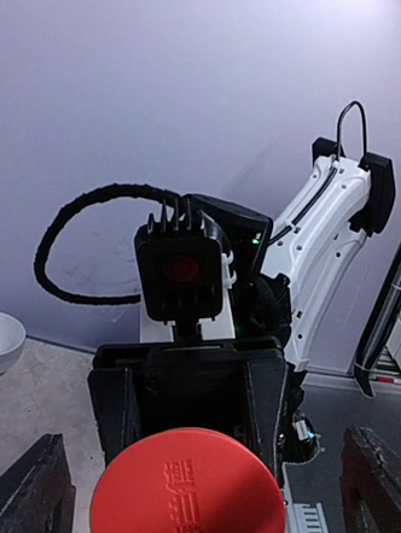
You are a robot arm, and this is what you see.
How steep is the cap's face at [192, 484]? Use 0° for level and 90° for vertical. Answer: 41°.
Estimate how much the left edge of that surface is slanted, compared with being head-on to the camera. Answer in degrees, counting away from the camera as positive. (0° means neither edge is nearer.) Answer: -1
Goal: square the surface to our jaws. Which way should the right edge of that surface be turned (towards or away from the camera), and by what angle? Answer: Turn it 3° towards the camera.
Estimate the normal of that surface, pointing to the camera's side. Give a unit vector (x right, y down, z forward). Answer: x=0.04, y=-0.47, z=-0.88
